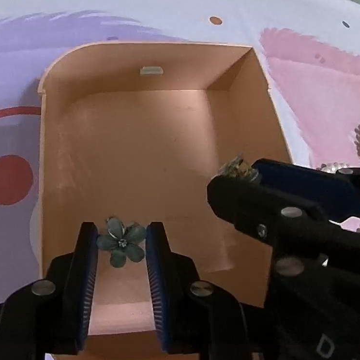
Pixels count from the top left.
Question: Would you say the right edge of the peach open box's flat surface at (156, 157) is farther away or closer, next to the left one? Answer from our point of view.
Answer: farther away

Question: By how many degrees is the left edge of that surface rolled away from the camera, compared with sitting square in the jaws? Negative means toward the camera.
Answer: 0

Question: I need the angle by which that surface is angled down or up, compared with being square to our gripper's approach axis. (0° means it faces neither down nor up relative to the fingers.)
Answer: up by 39°

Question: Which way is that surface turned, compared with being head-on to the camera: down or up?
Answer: up

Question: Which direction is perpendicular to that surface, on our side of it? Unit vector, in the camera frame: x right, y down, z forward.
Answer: [0.21, -0.33, -0.92]

